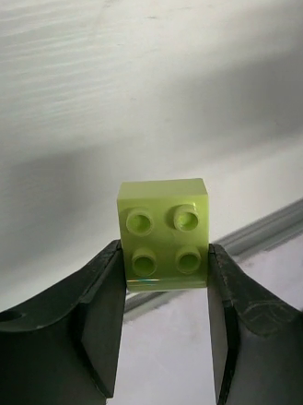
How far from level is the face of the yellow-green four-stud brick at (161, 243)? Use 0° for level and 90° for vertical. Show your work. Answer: Normal (right, down, forward): (-0.02, 0.35, -0.94)
Up: (0.46, 0.50, -0.74)
Result: 31 degrees
